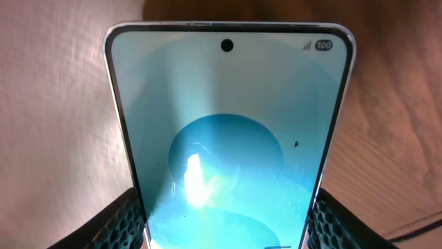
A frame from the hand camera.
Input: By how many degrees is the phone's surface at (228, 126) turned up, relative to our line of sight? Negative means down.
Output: -26
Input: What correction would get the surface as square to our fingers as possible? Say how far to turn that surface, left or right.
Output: Turn it 1 degree right.
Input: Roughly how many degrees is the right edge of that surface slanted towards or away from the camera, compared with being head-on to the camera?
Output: 0 degrees.
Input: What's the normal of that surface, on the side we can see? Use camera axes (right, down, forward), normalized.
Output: x=-0.04, y=0.44, z=-0.90
